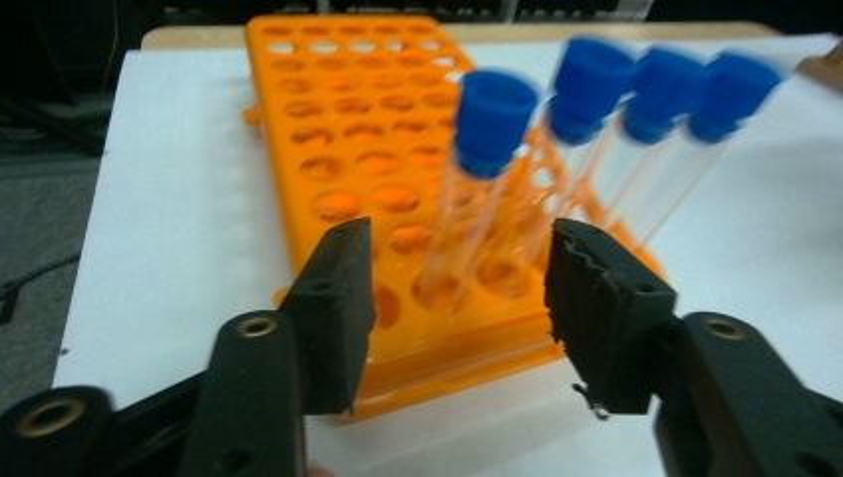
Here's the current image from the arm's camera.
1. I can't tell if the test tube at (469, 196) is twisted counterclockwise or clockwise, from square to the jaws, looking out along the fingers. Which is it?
CW.
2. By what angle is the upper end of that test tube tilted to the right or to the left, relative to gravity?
1° right.
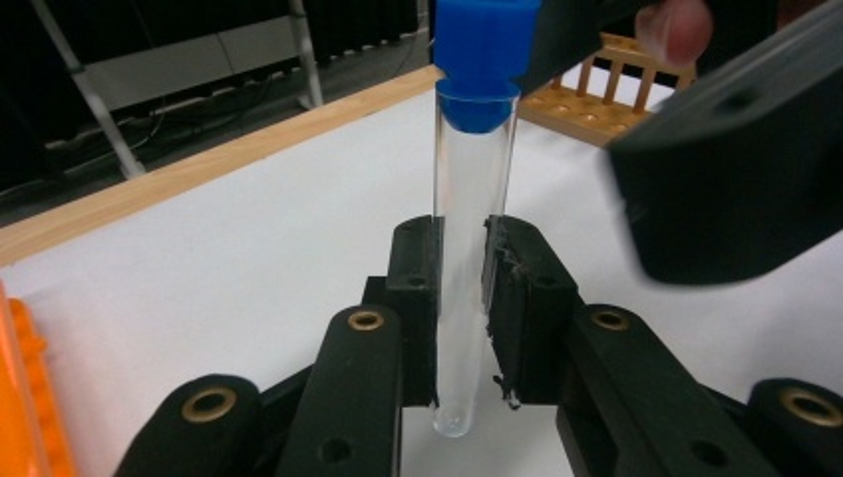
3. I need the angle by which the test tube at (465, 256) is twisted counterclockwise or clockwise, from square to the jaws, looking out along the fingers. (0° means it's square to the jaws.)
0°.
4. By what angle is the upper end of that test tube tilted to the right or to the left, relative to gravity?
1° right.
